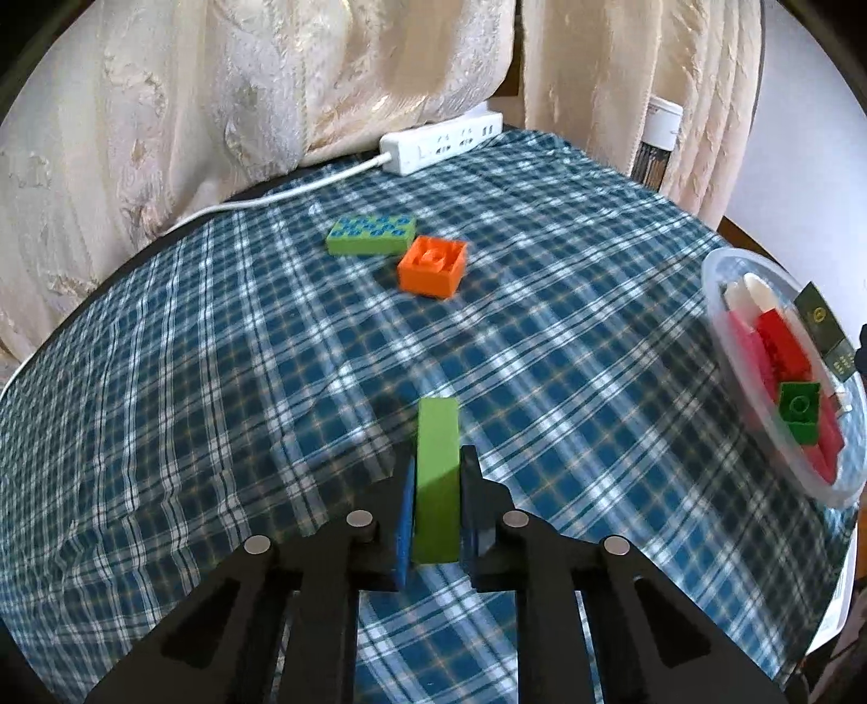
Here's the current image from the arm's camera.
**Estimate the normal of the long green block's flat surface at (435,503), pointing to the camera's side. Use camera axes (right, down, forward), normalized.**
x=-0.04, y=-0.50, z=-0.86

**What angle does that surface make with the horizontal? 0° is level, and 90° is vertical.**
7°

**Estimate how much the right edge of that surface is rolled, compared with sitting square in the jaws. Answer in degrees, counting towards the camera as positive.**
3

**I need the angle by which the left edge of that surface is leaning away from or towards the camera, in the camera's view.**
away from the camera by 2°

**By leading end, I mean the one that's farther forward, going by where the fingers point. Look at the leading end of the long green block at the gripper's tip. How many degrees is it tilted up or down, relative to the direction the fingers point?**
up by 46°

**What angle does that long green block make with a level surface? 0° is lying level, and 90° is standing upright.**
6°

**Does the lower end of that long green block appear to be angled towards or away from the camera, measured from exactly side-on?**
towards the camera

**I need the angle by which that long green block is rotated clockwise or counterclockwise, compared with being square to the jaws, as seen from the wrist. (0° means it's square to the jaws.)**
clockwise by 3°

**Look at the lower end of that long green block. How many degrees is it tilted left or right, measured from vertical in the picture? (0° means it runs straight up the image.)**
left by 2°

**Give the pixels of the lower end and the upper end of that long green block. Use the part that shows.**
(435,564) and (440,397)

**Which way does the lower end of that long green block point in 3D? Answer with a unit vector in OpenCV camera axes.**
x=-0.04, y=0.85, z=-0.52

